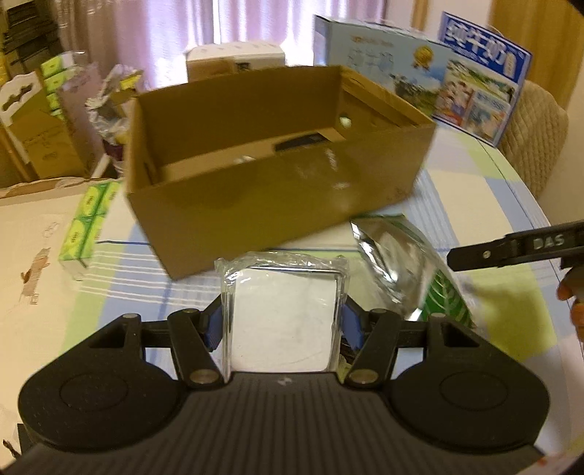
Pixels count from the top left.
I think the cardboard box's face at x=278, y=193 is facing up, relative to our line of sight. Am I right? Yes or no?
no
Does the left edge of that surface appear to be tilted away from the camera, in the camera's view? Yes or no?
no
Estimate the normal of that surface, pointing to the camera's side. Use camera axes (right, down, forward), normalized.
[0.44, 0.74, -0.52]
